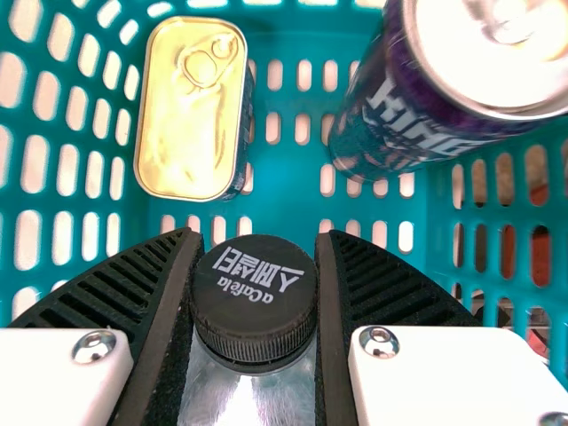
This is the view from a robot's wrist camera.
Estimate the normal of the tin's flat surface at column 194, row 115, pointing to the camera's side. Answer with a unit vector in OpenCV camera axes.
(-0.05, -0.06, -1.00)

